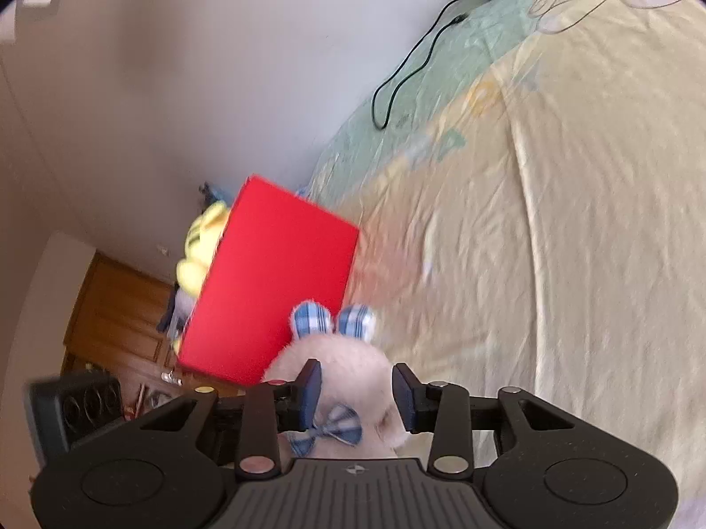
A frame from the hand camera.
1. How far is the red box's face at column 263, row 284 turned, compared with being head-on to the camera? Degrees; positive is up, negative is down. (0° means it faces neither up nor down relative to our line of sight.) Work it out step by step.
Normal (right, down, forward): x=0.51, y=-0.29, z=-0.81
Result: 15
